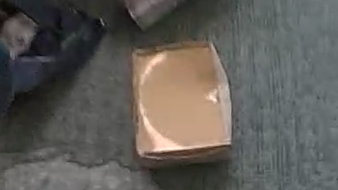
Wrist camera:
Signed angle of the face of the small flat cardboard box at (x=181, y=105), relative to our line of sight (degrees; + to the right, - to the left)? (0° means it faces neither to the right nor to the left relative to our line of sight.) -2
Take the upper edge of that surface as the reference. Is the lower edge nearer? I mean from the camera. yep
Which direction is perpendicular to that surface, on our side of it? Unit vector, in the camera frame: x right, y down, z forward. (-0.06, -0.50, -0.86)
